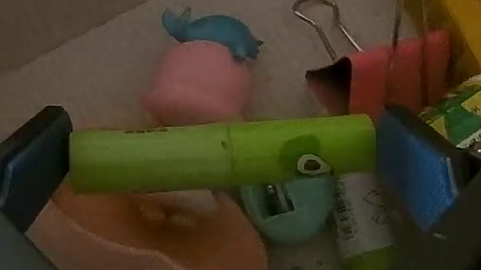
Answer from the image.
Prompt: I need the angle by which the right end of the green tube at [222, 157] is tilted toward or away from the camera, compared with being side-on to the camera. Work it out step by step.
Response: Ends: right [375, 141]; left [69, 164]
Axis, left to right (right, down, forward): [0.99, -0.08, 0.11]
Result: Away by 5°

